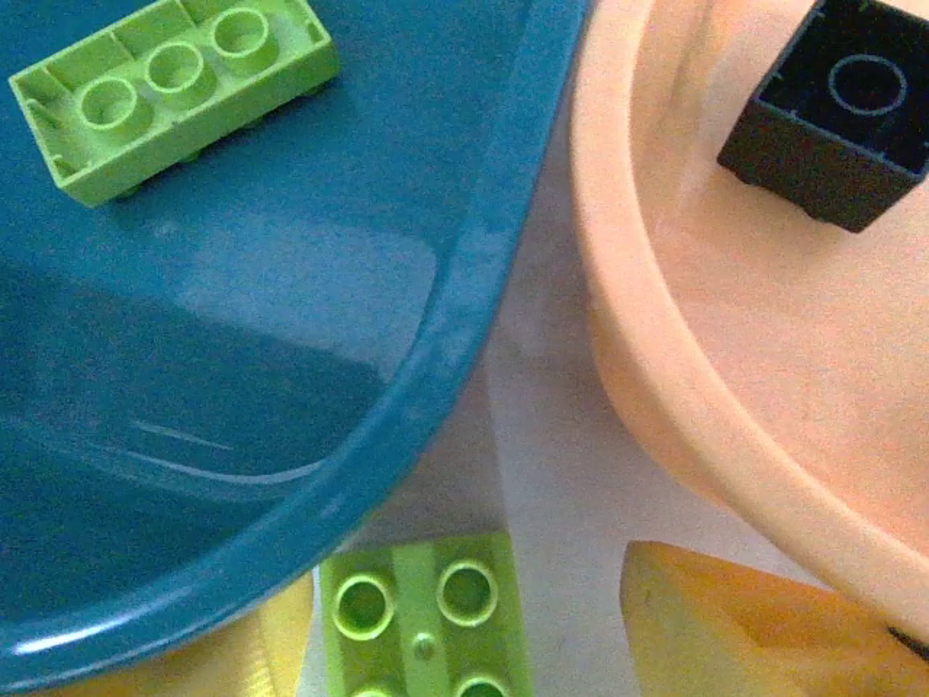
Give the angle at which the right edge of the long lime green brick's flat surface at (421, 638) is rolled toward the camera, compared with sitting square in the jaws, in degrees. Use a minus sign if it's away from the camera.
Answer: 3
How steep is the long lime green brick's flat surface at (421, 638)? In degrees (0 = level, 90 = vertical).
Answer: 1°
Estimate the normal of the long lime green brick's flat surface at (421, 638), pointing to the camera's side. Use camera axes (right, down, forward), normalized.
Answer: (-0.05, -0.25, -0.97)
